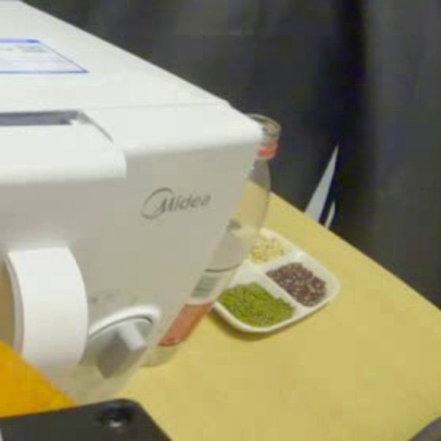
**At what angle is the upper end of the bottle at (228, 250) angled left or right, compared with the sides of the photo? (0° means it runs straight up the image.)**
28° right

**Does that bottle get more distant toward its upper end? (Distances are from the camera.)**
No

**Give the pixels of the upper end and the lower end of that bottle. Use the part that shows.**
(283, 121) and (152, 369)

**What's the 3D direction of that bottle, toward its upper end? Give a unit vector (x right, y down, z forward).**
x=0.32, y=-0.83, z=-0.45

